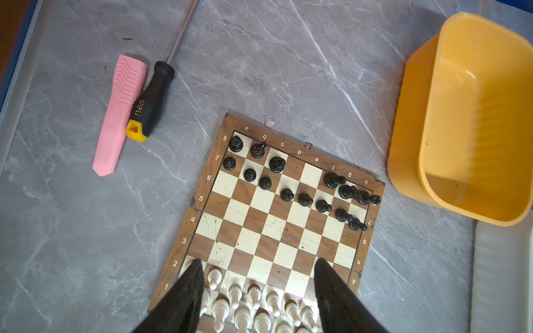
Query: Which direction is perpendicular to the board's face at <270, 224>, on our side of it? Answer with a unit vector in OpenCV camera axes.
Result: [0.16, -0.08, -0.98]
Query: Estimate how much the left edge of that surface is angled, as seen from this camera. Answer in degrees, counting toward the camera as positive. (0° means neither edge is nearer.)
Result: 11
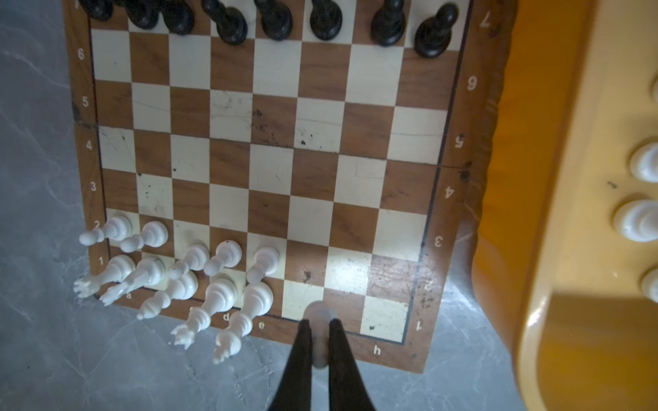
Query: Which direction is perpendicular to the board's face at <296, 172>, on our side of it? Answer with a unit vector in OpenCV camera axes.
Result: [-0.12, 0.21, -0.97]
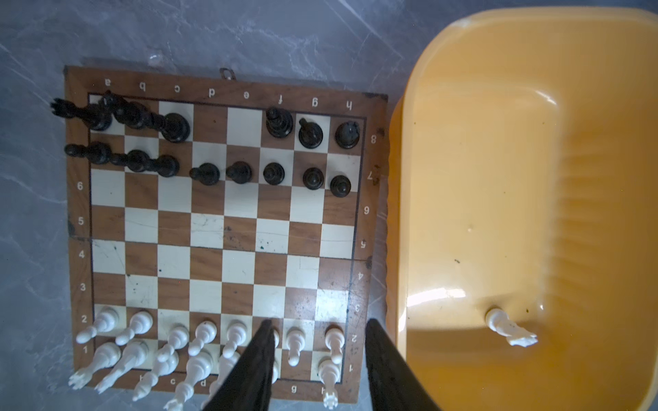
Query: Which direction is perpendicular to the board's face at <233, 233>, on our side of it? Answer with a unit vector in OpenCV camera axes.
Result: [0.04, 0.12, -0.99]
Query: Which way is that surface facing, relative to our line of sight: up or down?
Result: down
